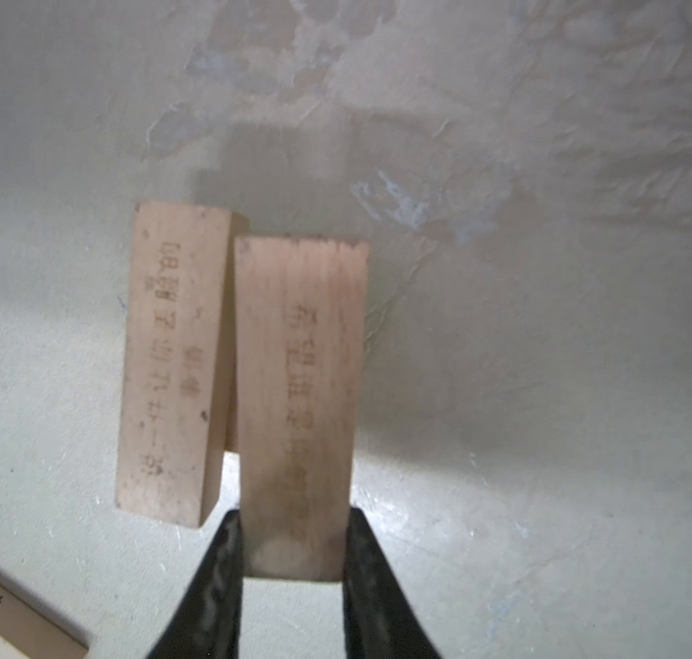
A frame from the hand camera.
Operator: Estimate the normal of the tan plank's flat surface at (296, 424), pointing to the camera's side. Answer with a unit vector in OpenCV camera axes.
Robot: [0.07, 0.13, -0.99]
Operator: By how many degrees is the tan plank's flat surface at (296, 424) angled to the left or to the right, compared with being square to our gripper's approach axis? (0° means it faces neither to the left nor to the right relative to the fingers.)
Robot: to the left by 5 deg
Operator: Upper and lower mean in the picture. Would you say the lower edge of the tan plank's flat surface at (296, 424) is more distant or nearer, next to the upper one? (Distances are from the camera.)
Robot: more distant
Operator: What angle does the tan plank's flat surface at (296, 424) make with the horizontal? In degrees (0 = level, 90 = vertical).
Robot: 7 deg
